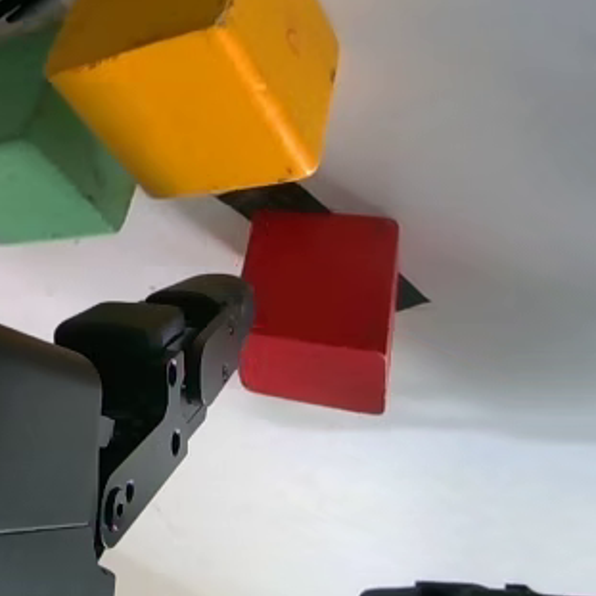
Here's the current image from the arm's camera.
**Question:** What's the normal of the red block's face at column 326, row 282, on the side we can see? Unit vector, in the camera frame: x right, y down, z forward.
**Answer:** (-0.05, -0.50, -0.86)

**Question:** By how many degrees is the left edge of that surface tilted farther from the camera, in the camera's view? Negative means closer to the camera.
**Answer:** 2

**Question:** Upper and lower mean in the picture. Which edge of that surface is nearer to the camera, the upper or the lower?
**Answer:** lower

